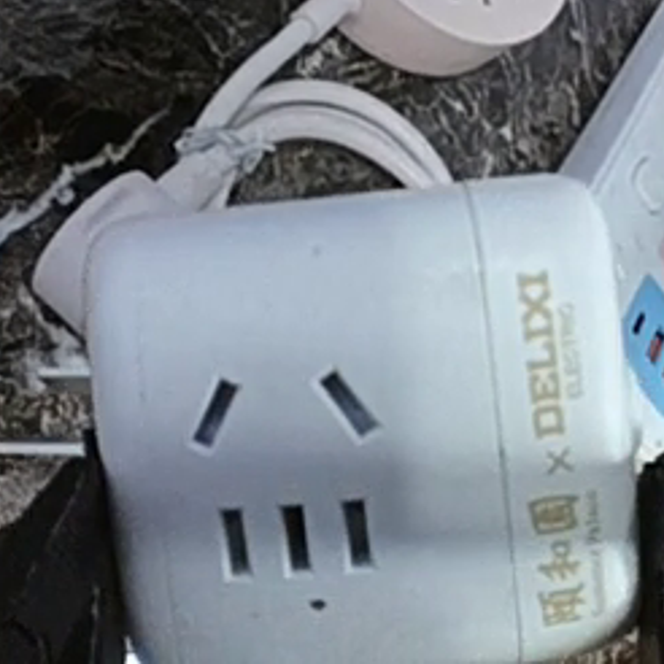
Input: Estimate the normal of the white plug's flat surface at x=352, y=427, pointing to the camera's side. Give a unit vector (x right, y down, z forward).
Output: [-0.06, 0.07, -1.00]
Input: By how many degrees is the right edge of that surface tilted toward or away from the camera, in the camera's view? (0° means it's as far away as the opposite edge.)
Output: 2 degrees toward the camera.
